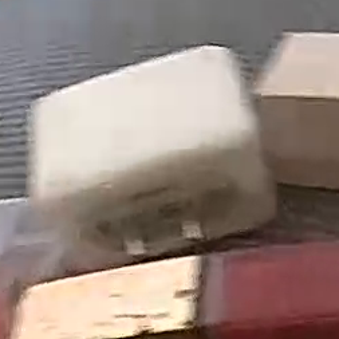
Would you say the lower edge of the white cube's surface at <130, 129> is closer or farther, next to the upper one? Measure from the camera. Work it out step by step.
Normal (right, down, forward): (-0.21, -0.75, -0.62)
Result: Closer.
